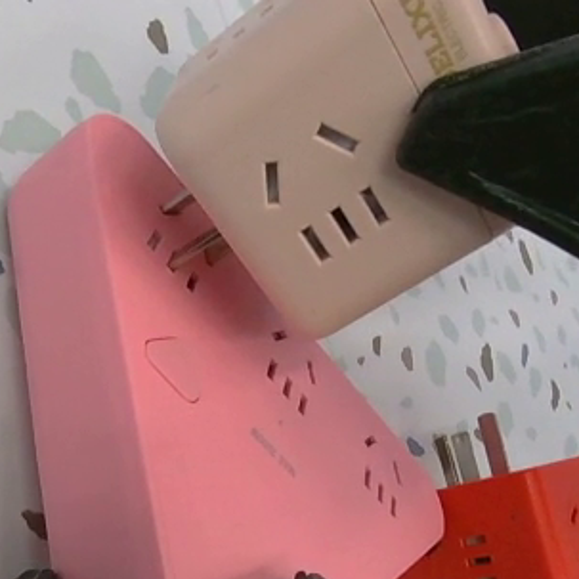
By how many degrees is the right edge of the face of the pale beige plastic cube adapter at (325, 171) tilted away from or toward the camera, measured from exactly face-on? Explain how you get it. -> Normal (right, down, forward): [-0.06, 0.37, -0.93]
Result: Toward the camera by 1°.
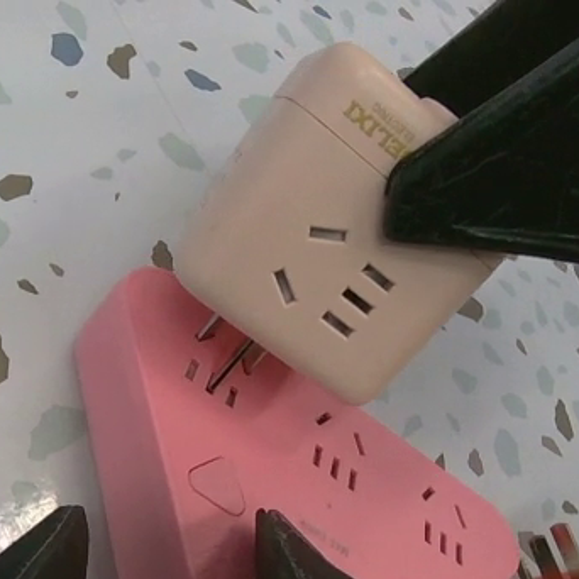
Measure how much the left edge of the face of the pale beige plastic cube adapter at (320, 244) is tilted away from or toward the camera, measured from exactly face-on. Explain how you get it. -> Normal (right, down, forward): [0.03, 0.26, -0.96]
Result: Toward the camera by 4°.
